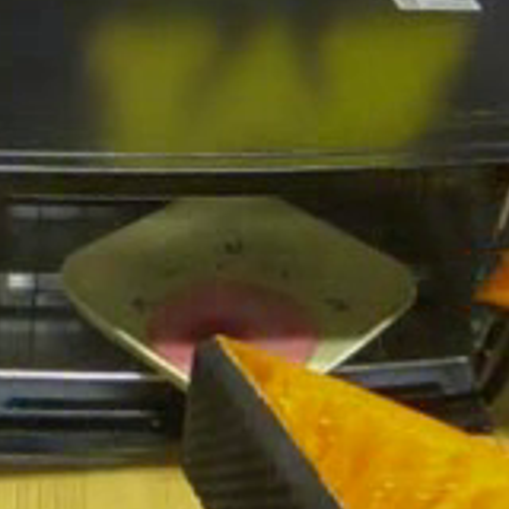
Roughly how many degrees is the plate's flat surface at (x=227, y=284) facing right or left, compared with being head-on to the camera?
right by 10°
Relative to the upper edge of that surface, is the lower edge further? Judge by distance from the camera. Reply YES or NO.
NO
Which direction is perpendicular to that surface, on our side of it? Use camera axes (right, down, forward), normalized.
(0.12, -0.77, -0.63)
